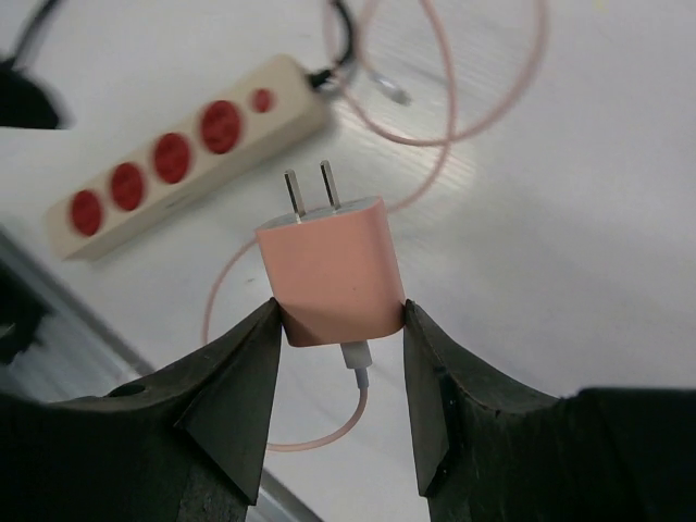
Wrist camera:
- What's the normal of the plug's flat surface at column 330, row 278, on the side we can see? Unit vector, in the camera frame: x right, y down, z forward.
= (-0.20, 0.27, -0.94)
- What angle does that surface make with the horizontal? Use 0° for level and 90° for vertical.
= 17°.
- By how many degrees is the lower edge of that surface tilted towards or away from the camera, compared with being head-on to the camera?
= Away by 19°.
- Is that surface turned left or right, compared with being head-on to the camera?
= Left.
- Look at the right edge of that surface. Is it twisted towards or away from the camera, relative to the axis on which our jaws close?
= Towards.
